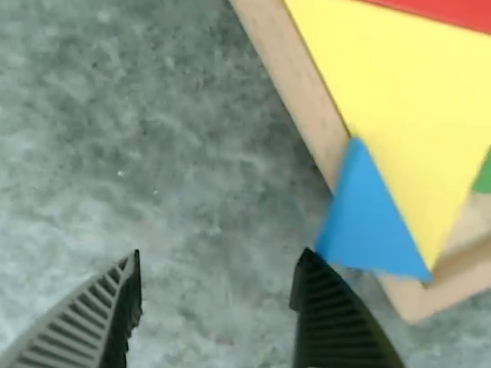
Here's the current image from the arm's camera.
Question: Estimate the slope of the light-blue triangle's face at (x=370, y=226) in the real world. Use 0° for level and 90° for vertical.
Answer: 2°.

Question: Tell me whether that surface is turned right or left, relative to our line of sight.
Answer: Right.

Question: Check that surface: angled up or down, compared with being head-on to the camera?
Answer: Down.

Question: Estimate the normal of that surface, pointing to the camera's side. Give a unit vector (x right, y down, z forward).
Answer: [0.16, 0.34, -0.93]

